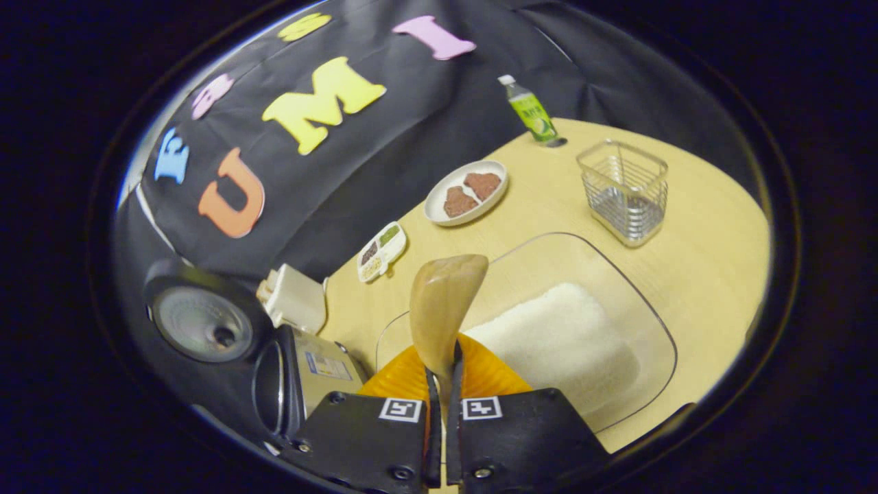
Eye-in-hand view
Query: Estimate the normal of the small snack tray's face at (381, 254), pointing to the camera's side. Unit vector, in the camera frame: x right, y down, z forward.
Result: (-0.59, -0.54, -0.60)
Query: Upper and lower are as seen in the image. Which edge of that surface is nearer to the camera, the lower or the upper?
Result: The lower edge.
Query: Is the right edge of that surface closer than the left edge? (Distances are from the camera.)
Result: Yes.
